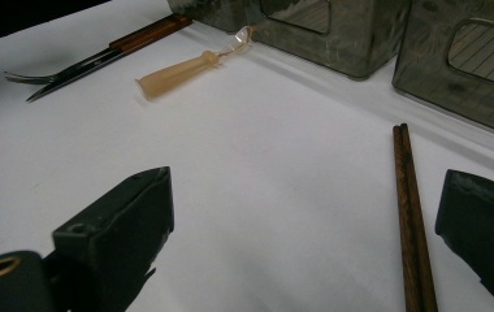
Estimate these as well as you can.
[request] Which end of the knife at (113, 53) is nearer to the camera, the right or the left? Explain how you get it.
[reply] Ends: right (189, 14); left (24, 97)
Axis, left to right (right, down, forward): [0.73, -0.61, 0.32]
Result: the left end
